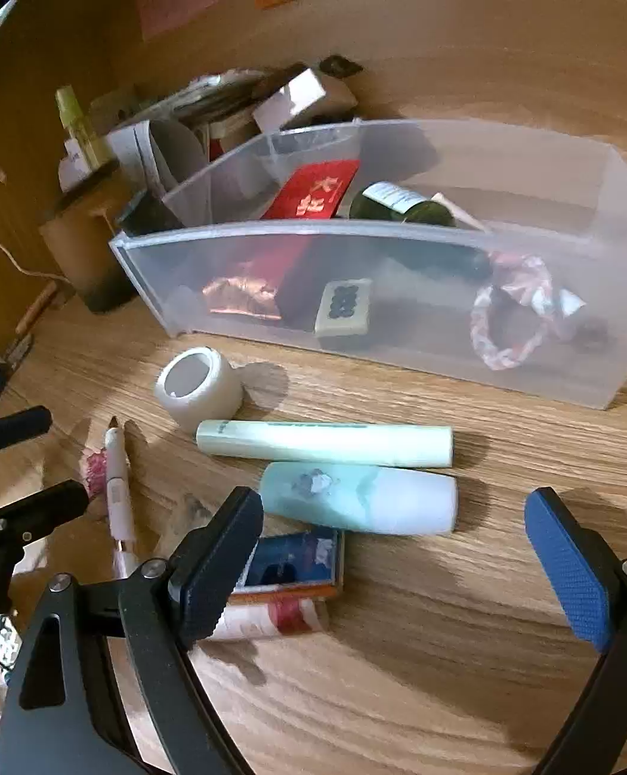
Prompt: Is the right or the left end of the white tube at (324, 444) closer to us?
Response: Right.

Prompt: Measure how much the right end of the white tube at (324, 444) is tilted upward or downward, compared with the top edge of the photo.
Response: Down by 2°.

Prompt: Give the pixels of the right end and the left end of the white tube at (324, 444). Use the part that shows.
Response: (452, 446) and (196, 437)

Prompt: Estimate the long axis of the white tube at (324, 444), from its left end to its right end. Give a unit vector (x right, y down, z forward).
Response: [0.94, -0.01, -0.35]

